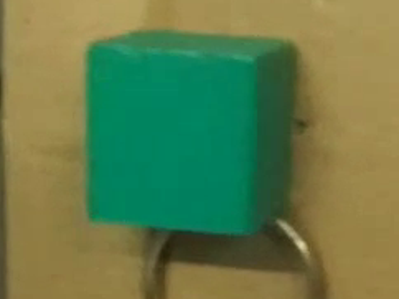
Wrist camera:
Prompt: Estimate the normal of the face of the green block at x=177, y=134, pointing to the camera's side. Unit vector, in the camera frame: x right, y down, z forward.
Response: (-0.26, 0.14, -0.96)

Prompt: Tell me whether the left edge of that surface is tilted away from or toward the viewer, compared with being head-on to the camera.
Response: Away.

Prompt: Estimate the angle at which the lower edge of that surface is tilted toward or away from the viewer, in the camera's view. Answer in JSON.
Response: {"direction": "away", "degrees": 8}

